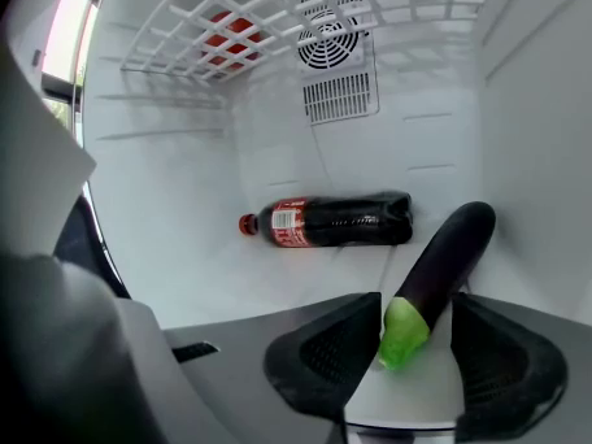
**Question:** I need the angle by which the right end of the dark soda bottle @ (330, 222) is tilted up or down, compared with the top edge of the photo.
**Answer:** 2° up.

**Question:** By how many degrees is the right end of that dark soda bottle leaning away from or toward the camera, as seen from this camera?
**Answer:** 32° toward the camera.

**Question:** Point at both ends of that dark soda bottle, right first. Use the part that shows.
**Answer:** (412, 218) and (239, 224)

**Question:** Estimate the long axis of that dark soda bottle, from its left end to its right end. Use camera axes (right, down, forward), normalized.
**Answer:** [0.81, -0.02, -0.59]

